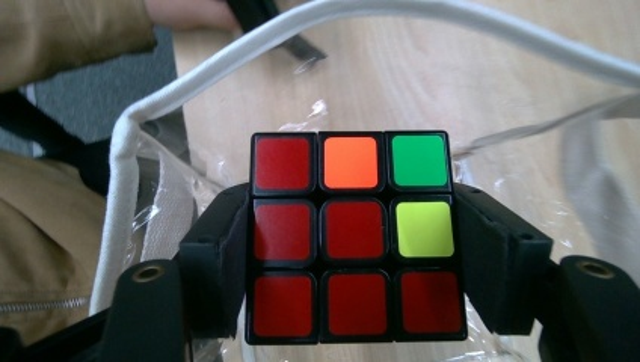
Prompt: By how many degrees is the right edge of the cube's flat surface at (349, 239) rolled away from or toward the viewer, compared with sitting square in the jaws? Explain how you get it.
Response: Normal (right, down, forward): x=-0.01, y=-0.22, z=-0.97
Line between the fingertips: x=1.00, y=0.01, z=0.01
Result: 1 degree toward

